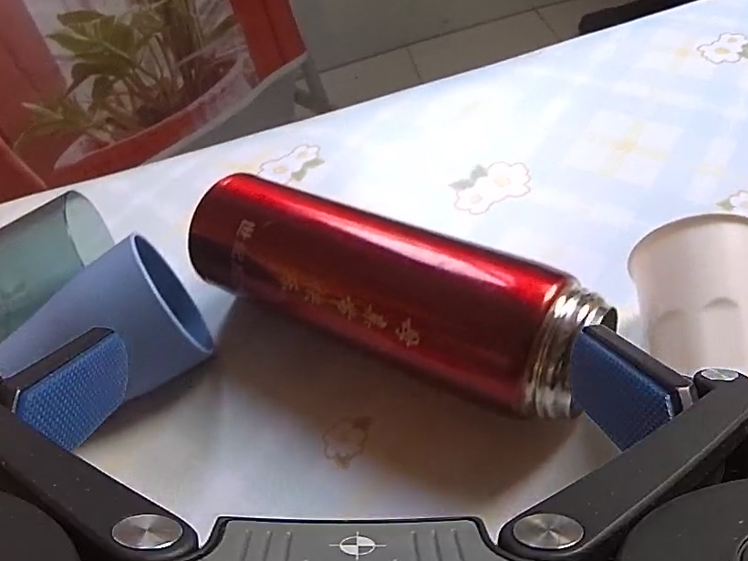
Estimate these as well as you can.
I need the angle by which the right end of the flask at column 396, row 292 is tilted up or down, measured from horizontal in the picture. down by 23 degrees
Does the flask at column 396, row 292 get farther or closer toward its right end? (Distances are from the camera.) closer
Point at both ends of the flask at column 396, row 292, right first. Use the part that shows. column 597, row 372 and column 197, row 206
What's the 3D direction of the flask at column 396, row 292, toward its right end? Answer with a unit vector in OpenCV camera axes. [0.79, 0.33, -0.52]
